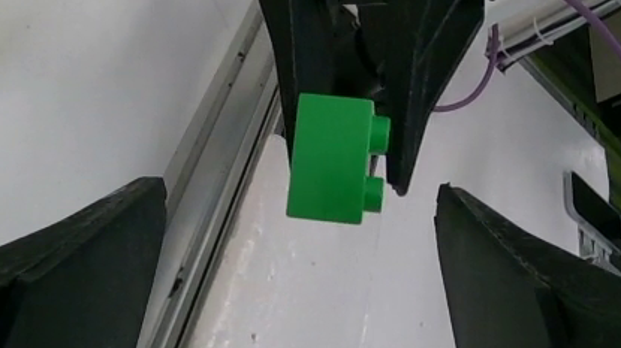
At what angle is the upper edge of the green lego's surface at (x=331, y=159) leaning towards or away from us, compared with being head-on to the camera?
3 degrees away
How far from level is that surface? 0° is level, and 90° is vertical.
53 degrees
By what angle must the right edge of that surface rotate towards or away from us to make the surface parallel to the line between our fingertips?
Turn it 8 degrees away from us
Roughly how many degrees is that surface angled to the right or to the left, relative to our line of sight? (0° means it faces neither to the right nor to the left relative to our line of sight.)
7 degrees left
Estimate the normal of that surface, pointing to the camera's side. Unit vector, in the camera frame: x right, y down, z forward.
(-0.16, -0.03, -0.99)
